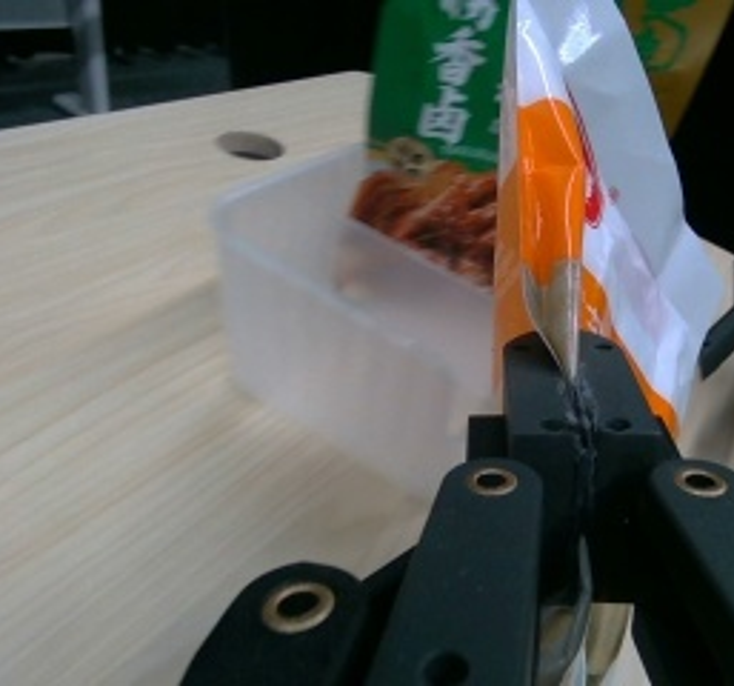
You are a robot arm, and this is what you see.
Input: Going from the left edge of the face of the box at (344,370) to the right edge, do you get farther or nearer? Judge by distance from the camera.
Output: nearer
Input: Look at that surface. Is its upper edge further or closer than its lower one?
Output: closer
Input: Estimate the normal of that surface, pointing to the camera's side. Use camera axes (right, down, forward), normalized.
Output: x=-0.59, y=0.54, z=-0.60
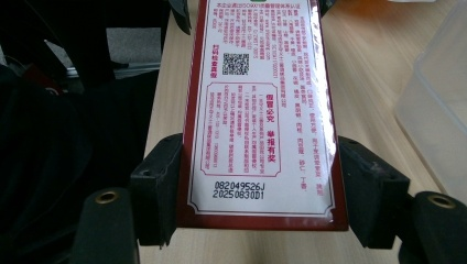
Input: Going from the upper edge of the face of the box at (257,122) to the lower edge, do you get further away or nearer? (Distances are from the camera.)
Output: nearer
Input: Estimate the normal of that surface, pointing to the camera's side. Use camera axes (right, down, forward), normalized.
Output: x=0.00, y=-0.39, z=-0.92
